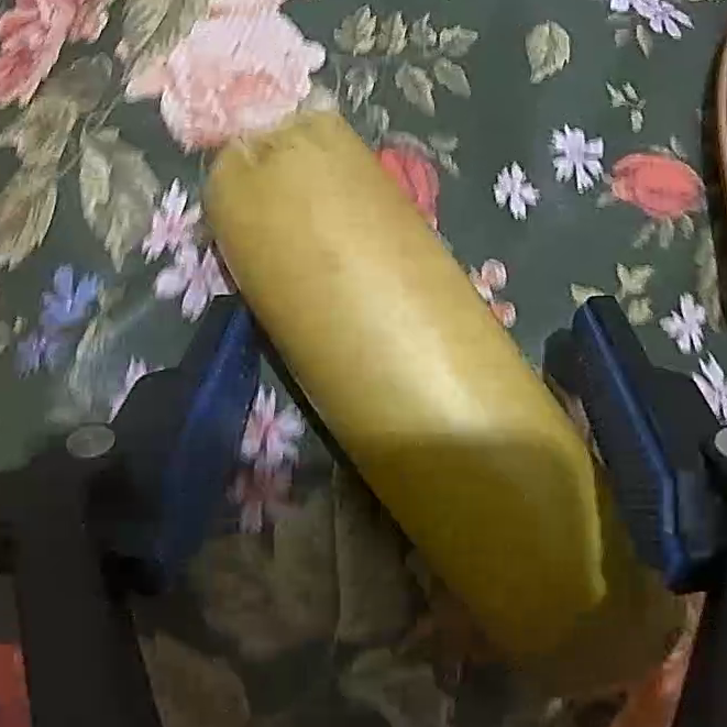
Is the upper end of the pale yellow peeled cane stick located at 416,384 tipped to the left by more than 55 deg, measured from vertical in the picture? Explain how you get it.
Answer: Ends: upper 264,125; lower 582,630
Result: No.
